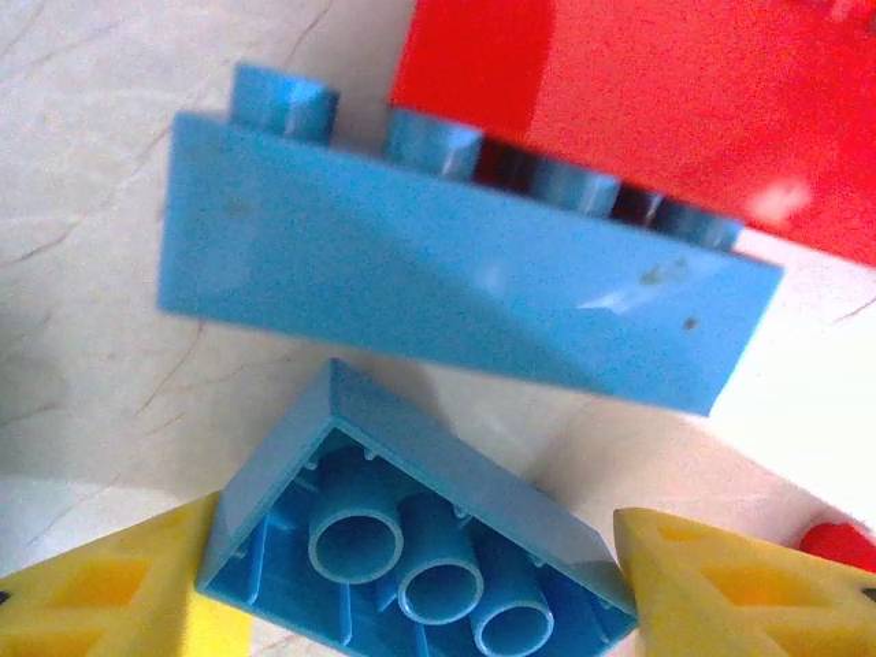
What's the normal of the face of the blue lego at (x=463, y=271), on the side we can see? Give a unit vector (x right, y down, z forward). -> [0.11, 0.38, -0.92]
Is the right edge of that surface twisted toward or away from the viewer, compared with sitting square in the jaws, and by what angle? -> 5 degrees away.
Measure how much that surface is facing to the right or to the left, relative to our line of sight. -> 9 degrees right.
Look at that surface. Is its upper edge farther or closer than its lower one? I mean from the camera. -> Closer.
